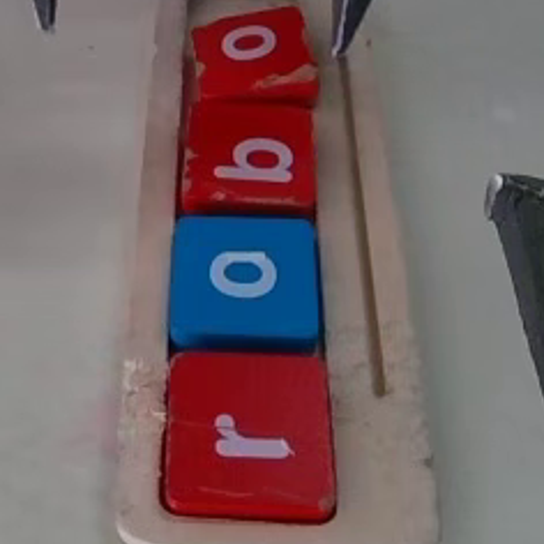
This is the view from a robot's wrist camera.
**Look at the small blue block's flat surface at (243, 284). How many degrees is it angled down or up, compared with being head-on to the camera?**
33° up.

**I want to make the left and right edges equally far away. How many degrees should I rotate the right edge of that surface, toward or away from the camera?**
Turn it 2° toward the camera.

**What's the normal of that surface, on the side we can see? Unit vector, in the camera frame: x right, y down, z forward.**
x=0.05, y=-0.55, z=-0.83

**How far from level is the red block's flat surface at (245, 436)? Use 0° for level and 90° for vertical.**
2°.

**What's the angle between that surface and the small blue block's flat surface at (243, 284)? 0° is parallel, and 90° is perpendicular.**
1°.

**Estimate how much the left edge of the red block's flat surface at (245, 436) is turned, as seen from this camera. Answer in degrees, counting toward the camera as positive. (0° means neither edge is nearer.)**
3

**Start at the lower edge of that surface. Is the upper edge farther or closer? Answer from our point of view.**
Farther.

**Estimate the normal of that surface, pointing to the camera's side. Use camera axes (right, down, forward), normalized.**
x=0.06, y=-0.54, z=-0.84

